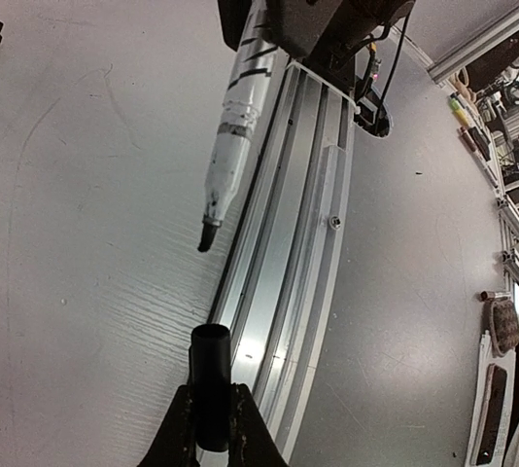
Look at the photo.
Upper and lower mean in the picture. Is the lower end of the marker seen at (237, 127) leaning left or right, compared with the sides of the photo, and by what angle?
14° left
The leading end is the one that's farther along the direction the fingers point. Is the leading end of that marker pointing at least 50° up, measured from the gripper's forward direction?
yes
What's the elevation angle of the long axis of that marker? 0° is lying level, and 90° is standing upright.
23°
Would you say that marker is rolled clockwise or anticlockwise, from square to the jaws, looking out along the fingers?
clockwise
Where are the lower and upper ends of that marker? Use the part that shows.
(206, 253) and (268, 1)
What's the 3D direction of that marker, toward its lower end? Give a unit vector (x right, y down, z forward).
x=-0.24, y=0.97, z=0.03
